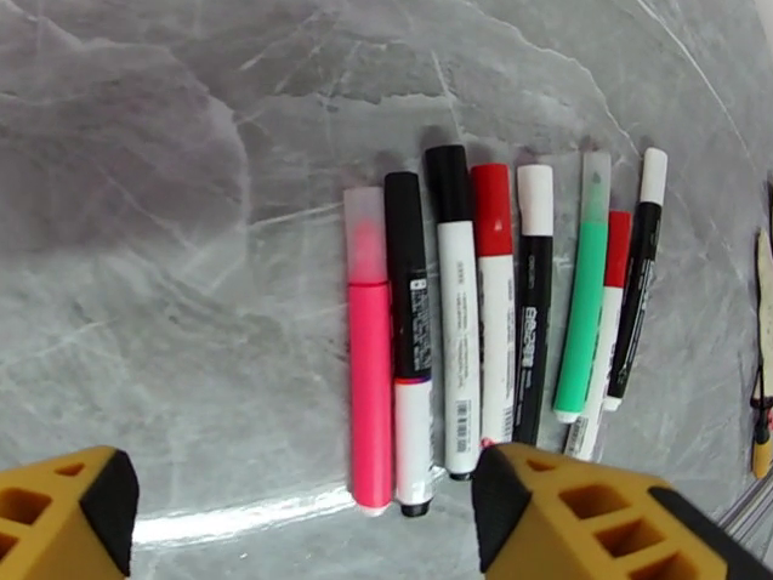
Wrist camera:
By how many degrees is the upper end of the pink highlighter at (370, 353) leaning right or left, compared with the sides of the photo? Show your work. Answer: Ends: upper (365, 187); lower (370, 515)
Result: Left by 1 deg.
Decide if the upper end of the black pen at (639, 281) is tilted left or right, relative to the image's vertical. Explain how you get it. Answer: Ends: upper (653, 148); lower (609, 411)
Result: Right.
